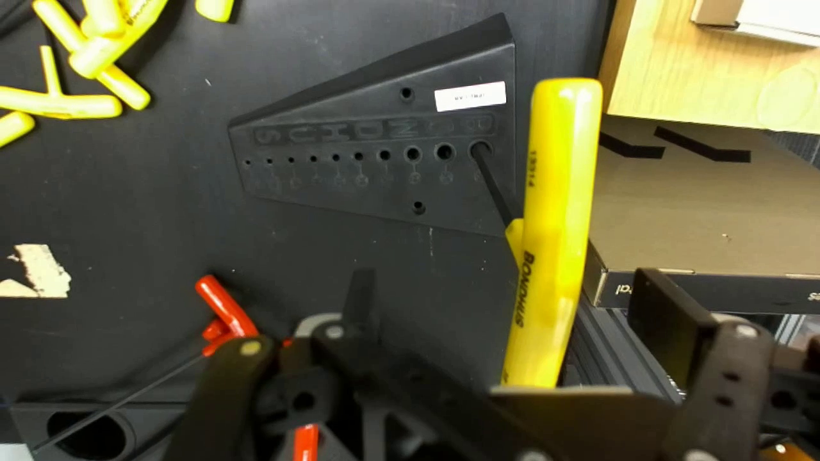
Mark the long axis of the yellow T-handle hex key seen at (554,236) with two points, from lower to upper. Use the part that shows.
(534,391) and (574,78)
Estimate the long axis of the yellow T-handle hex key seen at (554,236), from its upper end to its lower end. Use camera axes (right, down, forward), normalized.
[-0.03, 0.95, 0.30]
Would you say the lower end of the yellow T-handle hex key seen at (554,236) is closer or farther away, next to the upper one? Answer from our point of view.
farther away
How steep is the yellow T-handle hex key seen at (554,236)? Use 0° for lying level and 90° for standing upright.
8°
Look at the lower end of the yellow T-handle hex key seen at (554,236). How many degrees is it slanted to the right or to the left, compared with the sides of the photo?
left by 7°
